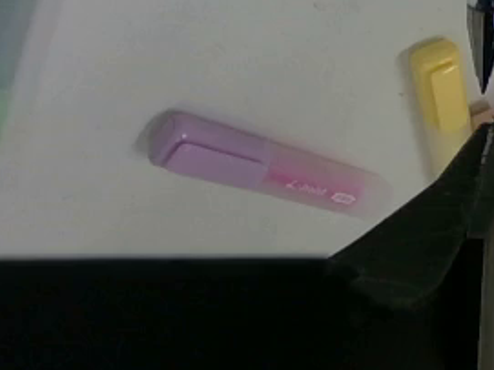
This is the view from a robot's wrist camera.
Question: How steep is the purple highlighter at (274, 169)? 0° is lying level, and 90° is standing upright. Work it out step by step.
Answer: Ends: right (387, 201); left (153, 135)
Axis, left to right (right, down, forward): x=0.81, y=0.24, z=0.54
Up: x=0.23, y=0.66, z=-0.71
Result: 2°

